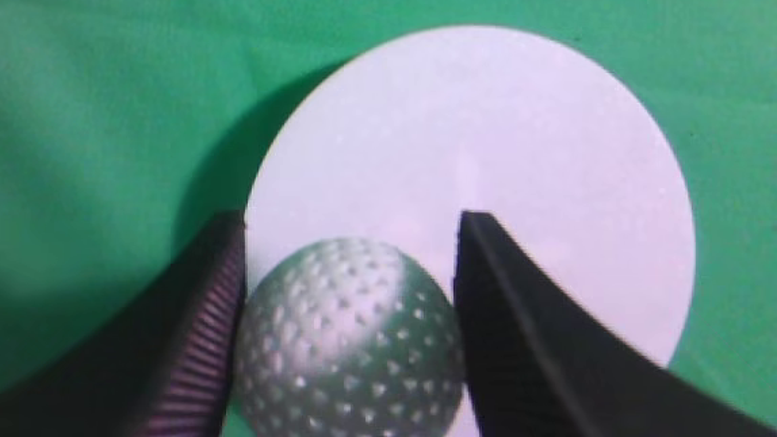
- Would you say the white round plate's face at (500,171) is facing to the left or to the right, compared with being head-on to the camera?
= right
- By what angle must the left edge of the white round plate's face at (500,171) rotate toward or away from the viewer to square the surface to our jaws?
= turn it away from the viewer by 1 degree
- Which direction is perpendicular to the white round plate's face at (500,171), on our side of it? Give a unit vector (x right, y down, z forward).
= (0.07, 0.20, -0.98)
